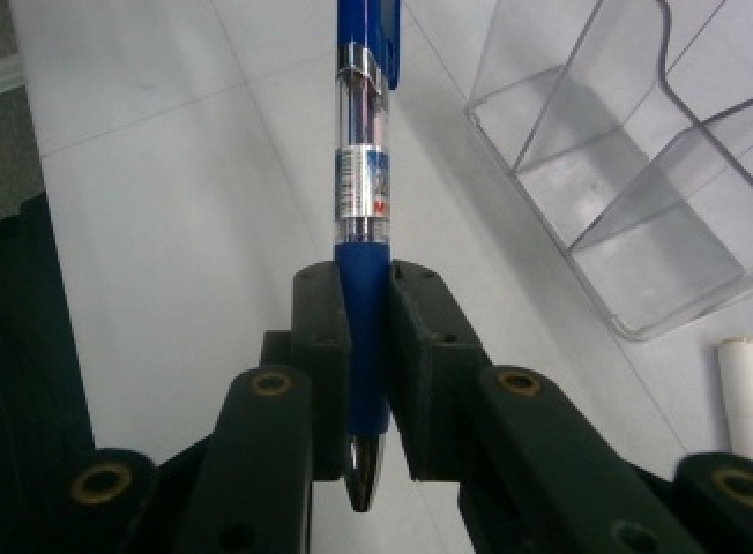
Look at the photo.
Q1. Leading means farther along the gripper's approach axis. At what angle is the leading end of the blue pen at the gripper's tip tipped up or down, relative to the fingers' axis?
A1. Up by 75°

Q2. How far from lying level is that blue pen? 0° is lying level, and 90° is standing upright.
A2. 23°

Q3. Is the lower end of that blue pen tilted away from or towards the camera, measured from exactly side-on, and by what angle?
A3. Away from the camera by 1°

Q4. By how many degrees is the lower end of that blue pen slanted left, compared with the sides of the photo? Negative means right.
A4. 0

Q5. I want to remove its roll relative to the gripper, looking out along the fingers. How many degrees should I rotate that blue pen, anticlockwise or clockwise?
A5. Turn it clockwise by 1°

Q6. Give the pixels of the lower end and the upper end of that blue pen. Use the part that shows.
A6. x=366, y=511 and x=362, y=0

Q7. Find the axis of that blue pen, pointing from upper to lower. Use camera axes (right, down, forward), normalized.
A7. [0.01, 1.00, 0.05]

